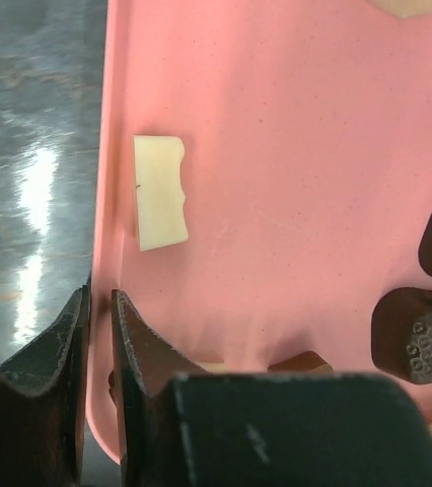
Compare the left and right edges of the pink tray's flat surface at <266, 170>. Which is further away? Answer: Right.
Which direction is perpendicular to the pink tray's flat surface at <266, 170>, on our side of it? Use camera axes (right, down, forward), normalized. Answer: x=0.21, y=0.22, z=-0.95
